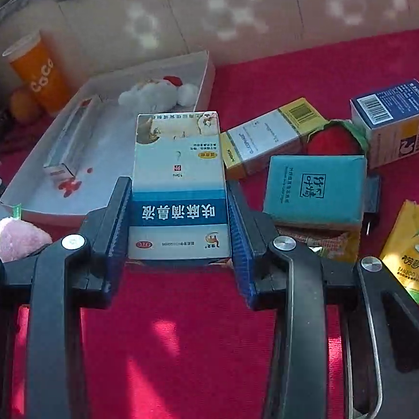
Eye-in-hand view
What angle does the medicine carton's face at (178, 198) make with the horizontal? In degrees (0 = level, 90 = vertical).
26 degrees
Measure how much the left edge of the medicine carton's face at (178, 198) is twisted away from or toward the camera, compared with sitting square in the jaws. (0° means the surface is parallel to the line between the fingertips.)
2 degrees away
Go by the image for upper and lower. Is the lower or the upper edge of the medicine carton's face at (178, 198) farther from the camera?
upper
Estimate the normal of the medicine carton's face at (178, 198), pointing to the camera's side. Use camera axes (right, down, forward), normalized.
x=0.06, y=-0.34, z=-0.94
